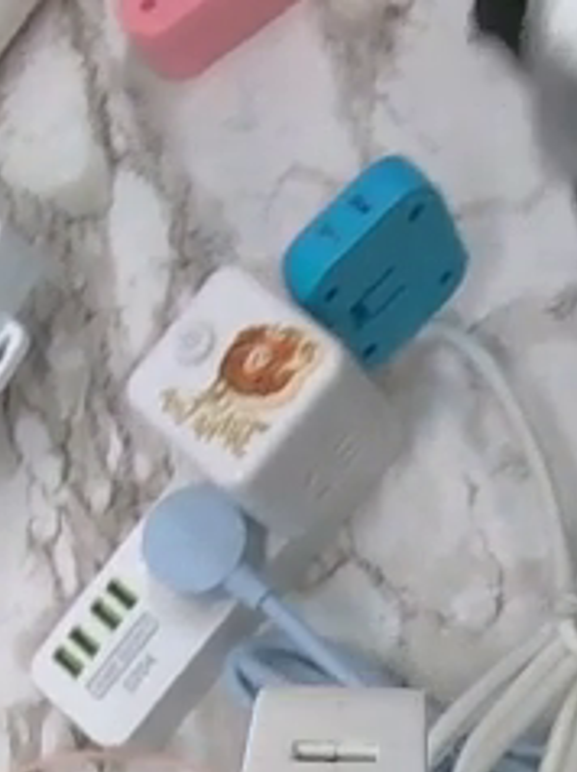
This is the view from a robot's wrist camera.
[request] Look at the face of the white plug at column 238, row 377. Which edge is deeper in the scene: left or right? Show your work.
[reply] Normal (right, down, forward): (-0.36, -0.37, -0.86)
Result: left
